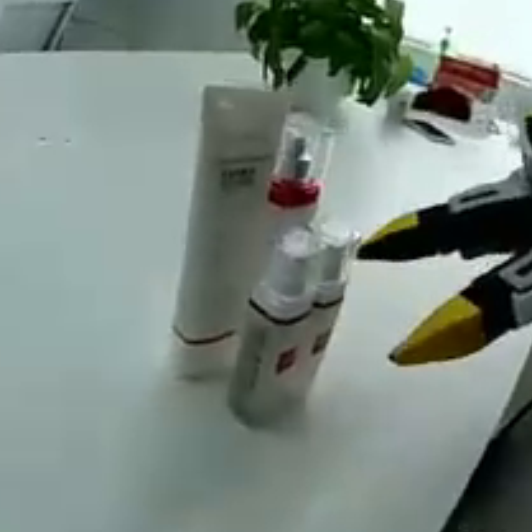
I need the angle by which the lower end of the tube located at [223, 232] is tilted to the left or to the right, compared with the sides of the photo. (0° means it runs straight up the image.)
10 deg left

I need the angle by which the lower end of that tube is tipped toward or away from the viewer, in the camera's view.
27 deg away

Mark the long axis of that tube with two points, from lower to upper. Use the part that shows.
[199, 378] and [248, 87]

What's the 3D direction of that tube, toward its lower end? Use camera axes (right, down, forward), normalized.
[-0.18, 0.87, 0.46]

